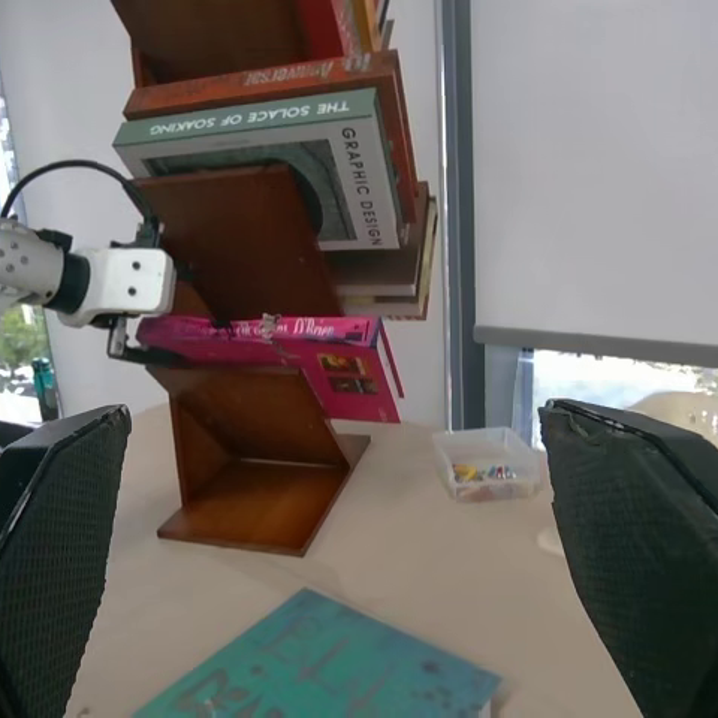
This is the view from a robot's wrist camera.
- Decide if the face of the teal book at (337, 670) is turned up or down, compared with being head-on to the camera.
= Up.
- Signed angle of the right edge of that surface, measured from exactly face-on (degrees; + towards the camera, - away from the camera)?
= 6
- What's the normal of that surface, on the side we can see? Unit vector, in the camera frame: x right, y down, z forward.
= (-0.08, -0.97, -0.25)
